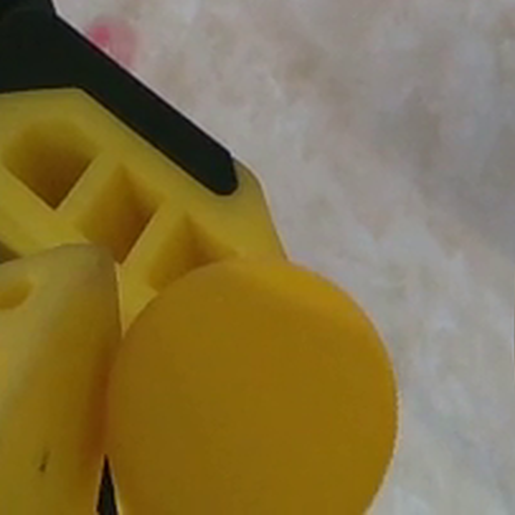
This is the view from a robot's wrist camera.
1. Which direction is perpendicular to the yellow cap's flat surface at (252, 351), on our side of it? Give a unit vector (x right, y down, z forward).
[0.05, -0.20, -0.98]
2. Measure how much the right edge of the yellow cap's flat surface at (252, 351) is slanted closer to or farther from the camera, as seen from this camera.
3° farther from the camera.
